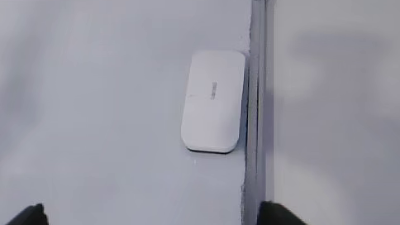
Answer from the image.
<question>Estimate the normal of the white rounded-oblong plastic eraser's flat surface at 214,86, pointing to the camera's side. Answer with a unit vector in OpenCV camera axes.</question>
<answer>(-0.03, -0.57, -0.82)</answer>
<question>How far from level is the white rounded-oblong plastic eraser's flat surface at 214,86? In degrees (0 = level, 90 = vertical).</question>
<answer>3°</answer>
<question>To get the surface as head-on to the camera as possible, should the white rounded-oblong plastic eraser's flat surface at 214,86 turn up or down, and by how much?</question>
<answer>turn it 38° down</answer>
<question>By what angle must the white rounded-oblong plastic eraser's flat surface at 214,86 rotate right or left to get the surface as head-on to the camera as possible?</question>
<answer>0°</answer>
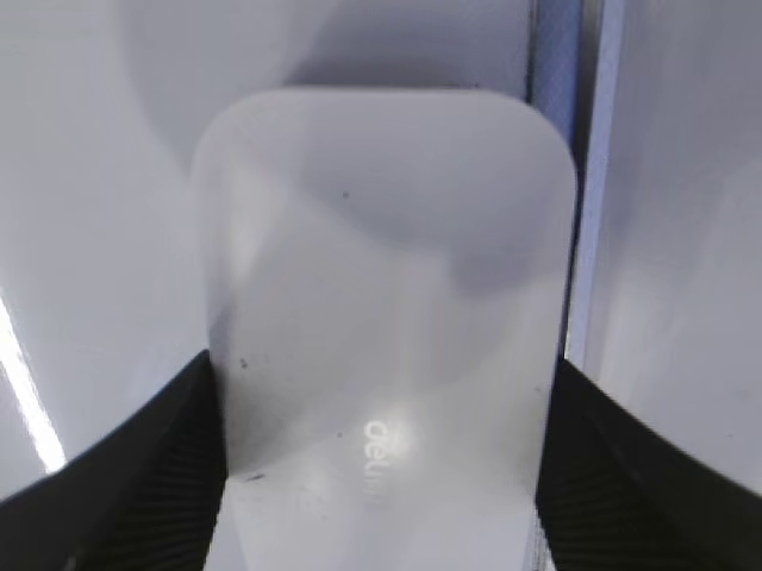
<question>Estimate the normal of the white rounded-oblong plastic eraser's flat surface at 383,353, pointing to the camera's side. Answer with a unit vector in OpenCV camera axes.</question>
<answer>(-0.02, 0.37, -0.93)</answer>
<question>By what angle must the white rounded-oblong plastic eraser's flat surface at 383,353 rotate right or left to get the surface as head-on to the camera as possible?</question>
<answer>turn it 1° right</answer>
